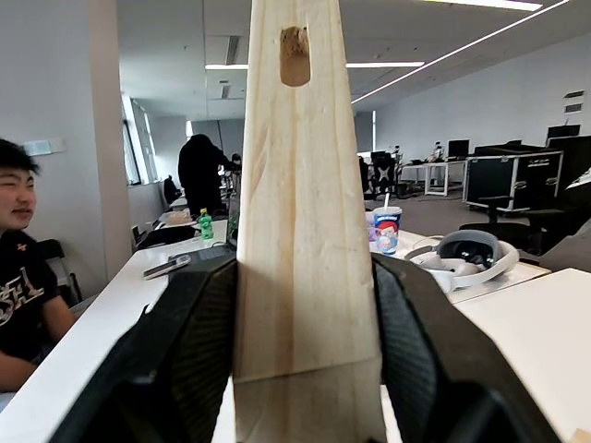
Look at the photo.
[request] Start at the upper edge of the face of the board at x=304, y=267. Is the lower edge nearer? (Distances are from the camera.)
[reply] yes
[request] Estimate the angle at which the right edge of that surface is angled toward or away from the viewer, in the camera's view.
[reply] 3 degrees toward the viewer
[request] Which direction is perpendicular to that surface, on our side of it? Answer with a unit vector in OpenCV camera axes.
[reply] (-0.08, -0.38, -0.92)
